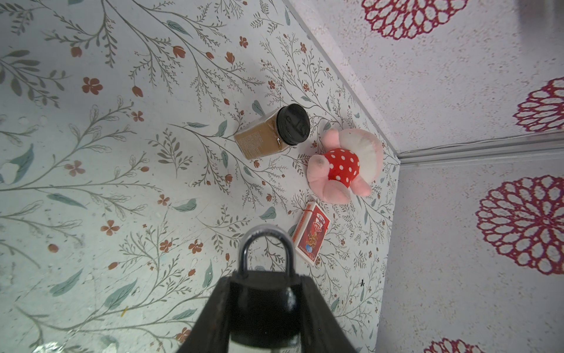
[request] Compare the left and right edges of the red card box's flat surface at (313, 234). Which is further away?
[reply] Right.
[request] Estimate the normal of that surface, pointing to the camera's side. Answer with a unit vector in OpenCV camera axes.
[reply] x=0.64, y=-0.07, z=-0.77
